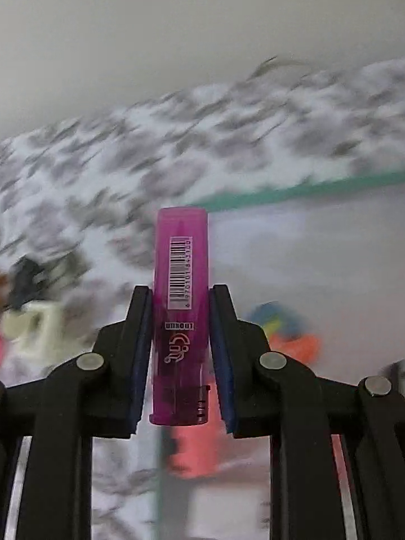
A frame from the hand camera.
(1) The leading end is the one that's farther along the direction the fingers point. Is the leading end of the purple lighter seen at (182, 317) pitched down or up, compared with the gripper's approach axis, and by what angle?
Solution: 52 deg up
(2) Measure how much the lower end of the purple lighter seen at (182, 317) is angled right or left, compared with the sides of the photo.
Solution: 1 deg left
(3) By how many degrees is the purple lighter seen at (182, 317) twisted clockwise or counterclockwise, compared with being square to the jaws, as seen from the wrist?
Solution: 2 deg clockwise
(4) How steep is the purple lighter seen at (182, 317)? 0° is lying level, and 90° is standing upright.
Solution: 15 deg
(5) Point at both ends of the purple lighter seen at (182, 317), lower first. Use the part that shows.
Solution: (179, 425) and (184, 207)
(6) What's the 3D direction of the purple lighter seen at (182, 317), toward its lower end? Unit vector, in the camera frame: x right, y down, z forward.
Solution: x=0.00, y=0.98, z=-0.21
